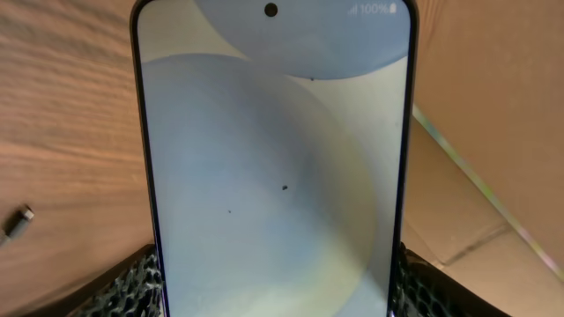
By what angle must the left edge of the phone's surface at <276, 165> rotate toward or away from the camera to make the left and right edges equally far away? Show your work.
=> Normal (right, down, forward): (-0.03, 0.20, -0.98)
Result: Turn it 3° toward the camera
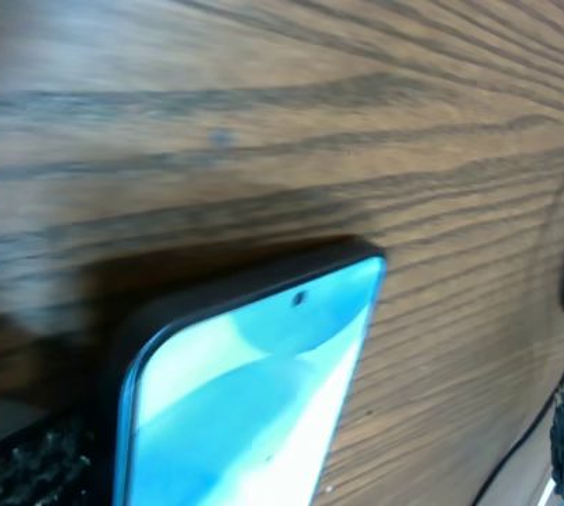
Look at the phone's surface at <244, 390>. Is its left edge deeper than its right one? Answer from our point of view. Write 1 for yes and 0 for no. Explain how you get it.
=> Normal (right, down, forward): (0.68, 0.39, -0.62)
Result: 0
